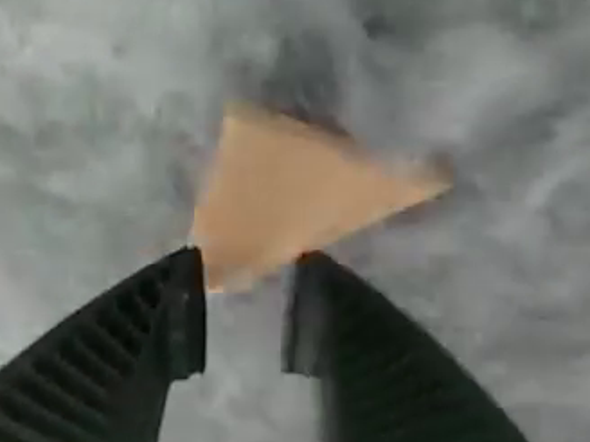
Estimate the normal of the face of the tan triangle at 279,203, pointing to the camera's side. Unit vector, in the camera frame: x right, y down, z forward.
(-0.02, 0.53, -0.85)
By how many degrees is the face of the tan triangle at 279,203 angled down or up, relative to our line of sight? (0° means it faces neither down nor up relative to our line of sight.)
31° down
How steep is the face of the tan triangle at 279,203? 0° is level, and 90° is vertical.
1°
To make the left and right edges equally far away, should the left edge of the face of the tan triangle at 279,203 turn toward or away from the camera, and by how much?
turn it 3° toward the camera
